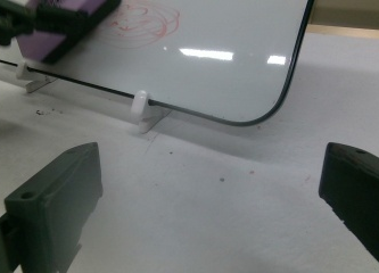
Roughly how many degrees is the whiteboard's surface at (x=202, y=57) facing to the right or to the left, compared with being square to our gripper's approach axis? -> to the left by 26°
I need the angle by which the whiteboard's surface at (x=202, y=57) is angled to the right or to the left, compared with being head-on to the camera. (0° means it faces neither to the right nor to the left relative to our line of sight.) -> to the left by 22°
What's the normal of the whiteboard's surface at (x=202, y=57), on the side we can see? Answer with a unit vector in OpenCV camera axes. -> [-0.40, -0.03, -0.91]
